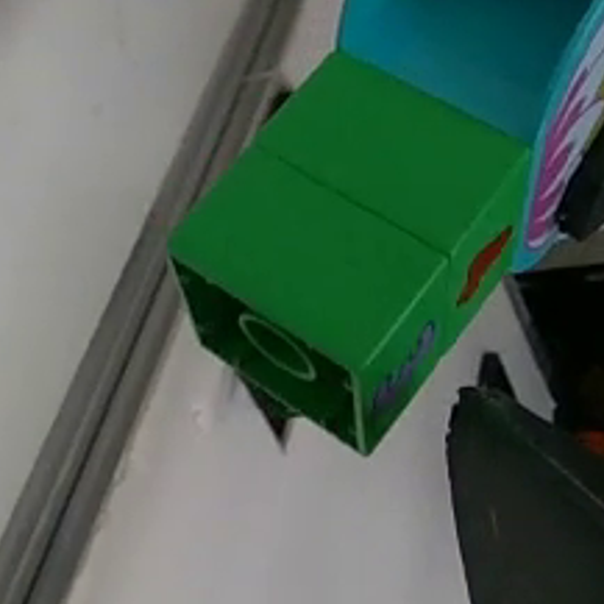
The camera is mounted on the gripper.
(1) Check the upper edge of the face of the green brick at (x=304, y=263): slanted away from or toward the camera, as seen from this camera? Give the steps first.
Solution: Normal (right, down, forward): [-0.08, -0.34, -0.94]
Result: away
